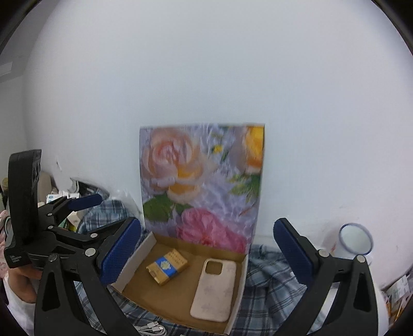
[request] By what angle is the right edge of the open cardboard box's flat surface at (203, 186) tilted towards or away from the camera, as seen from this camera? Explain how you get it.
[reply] Normal (right, down, forward): [-0.36, 0.14, -0.92]
Result: 23 degrees towards the camera
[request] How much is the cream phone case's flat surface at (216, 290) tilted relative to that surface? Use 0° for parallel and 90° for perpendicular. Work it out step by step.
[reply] Normal (right, down, forward): [-0.04, -0.90, -0.43]
Other normal: [-0.36, 0.14, -0.92]
Result: 73 degrees
